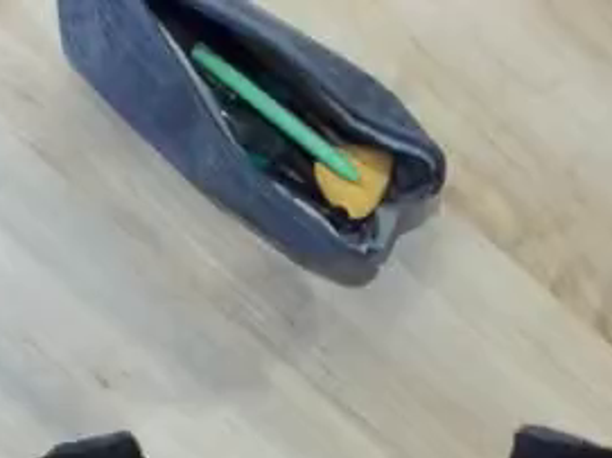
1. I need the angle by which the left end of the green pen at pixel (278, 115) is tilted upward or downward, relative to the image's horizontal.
upward by 39°
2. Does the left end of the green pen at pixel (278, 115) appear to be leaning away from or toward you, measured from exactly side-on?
away from me
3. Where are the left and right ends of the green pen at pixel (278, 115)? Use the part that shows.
(193, 47) and (359, 180)
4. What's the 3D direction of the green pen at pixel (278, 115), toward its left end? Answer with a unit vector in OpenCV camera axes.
(-0.79, -0.61, 0.09)
